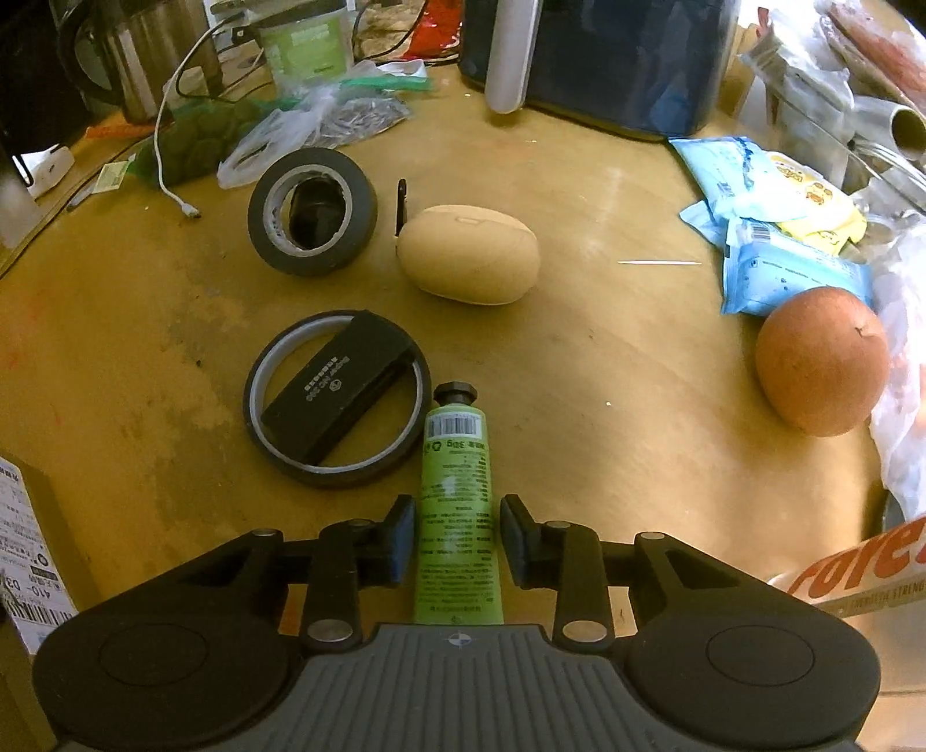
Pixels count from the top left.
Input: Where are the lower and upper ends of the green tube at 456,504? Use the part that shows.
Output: 458,625 and 454,381
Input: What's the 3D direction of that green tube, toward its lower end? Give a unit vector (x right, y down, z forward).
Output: [0.02, 0.75, -0.66]
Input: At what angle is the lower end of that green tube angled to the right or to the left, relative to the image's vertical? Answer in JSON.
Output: {"direction": "right", "degrees": 1}
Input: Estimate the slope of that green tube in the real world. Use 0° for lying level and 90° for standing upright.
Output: 10°
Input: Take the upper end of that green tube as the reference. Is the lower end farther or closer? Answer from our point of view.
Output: closer
